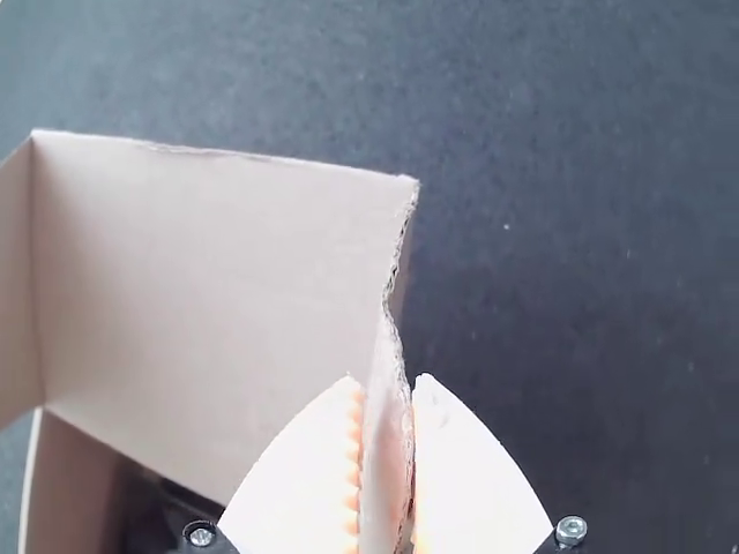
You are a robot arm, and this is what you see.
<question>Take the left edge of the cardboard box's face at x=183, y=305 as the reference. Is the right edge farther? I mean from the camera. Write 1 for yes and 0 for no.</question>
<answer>0</answer>
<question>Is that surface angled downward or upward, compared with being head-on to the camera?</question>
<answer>Downward.</answer>
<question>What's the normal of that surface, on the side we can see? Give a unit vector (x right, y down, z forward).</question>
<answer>[-0.35, 0.17, -0.92]</answer>
